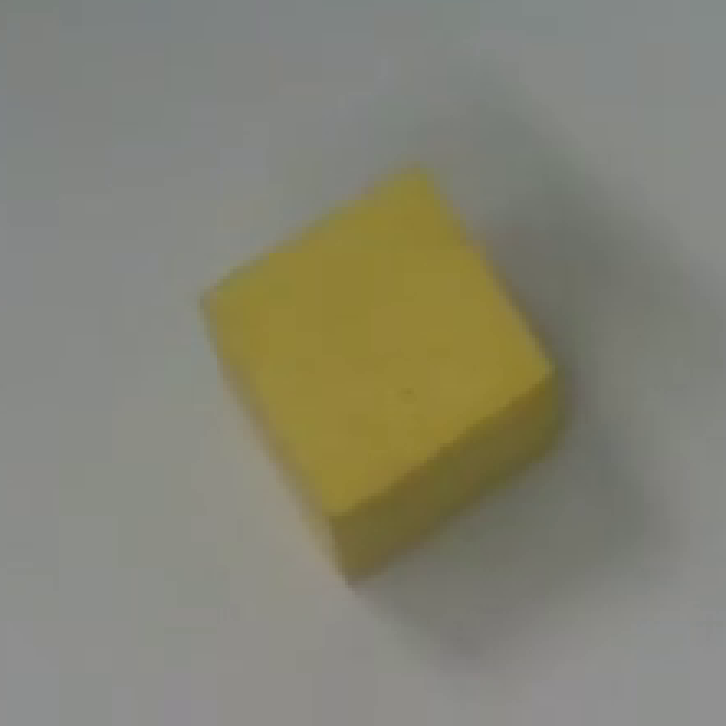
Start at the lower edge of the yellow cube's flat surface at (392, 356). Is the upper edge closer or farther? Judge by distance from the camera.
Farther
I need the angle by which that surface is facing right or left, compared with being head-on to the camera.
3° left
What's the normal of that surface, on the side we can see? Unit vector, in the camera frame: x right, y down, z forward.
x=-0.06, y=-0.28, z=-0.96
